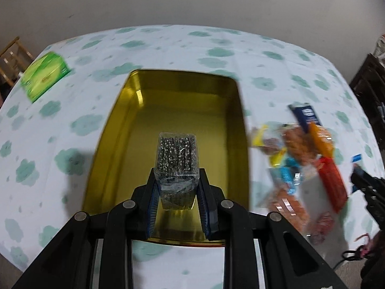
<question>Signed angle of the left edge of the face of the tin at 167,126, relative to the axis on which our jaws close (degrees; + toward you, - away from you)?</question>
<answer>0</answer>
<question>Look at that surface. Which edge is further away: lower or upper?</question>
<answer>The upper edge</answer>
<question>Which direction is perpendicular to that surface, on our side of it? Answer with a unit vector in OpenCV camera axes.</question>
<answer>x=0.09, y=-0.45, z=-0.89</answer>
